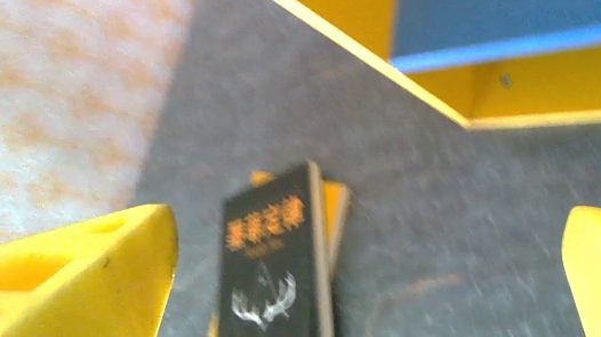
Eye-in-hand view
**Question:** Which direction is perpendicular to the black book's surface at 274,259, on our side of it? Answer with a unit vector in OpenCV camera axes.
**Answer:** (-0.69, -0.21, -0.69)

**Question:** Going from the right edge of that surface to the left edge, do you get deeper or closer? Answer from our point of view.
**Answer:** deeper

